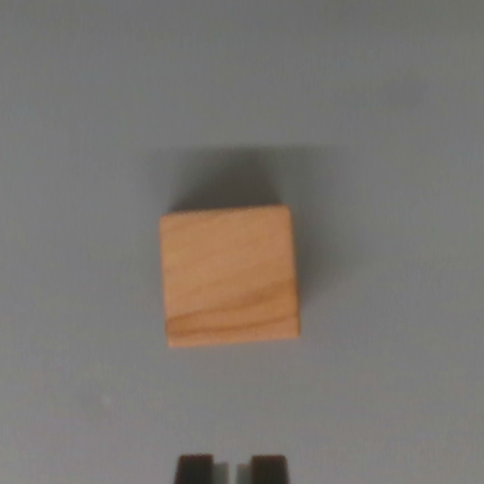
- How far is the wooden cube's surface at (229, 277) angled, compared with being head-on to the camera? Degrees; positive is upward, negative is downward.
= -6
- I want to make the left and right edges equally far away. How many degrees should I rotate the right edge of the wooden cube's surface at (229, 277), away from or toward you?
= 0 degrees
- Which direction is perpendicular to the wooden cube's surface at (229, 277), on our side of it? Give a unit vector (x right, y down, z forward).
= [0.02, 0.08, -1.00]
